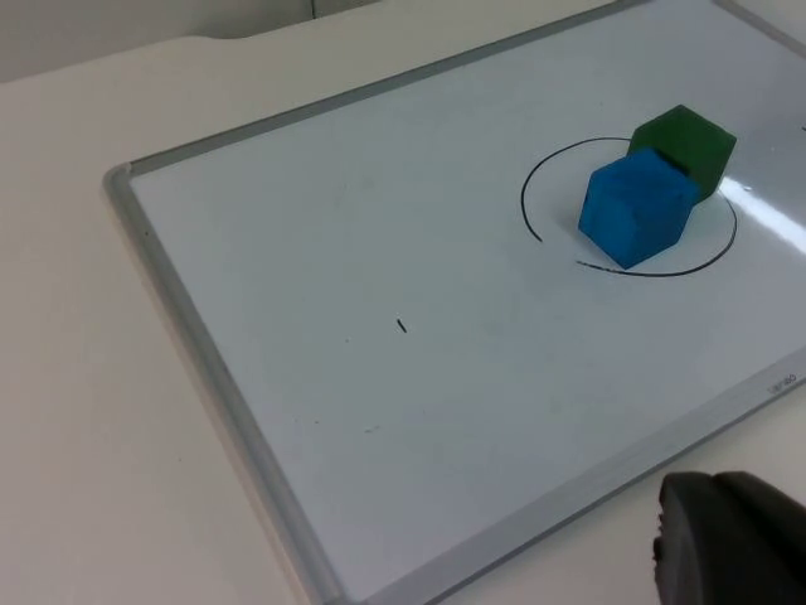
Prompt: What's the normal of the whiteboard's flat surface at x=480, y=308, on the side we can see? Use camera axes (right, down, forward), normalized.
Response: (0.00, -0.66, -0.75)

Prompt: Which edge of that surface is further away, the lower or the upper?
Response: upper

